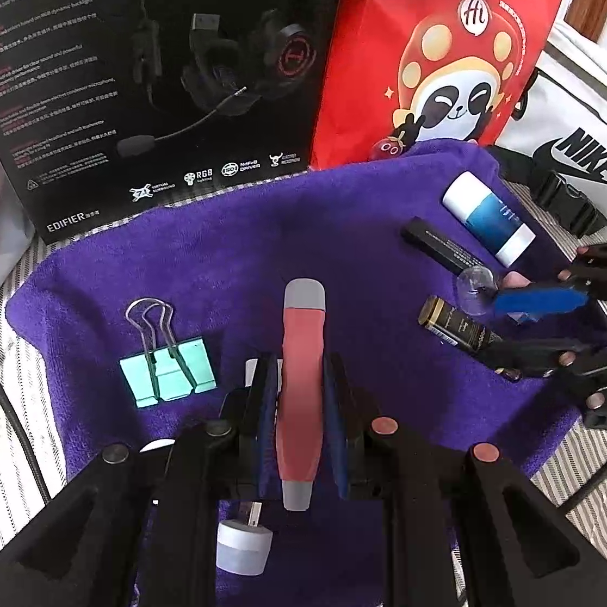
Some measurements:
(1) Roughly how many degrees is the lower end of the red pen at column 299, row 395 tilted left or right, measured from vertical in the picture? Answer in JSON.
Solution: {"direction": "left", "degrees": 2}
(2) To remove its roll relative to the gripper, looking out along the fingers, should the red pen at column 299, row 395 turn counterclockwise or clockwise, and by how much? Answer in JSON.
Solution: {"turn": "counterclockwise", "degrees": 3}
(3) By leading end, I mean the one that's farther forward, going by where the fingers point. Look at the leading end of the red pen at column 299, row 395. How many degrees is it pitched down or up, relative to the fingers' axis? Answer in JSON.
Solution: {"direction": "up", "degrees": 48}
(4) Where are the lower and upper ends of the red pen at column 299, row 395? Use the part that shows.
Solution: column 295, row 511 and column 303, row 278
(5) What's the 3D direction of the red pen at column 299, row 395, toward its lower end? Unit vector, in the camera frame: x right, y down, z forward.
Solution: x=-0.03, y=0.93, z=-0.37
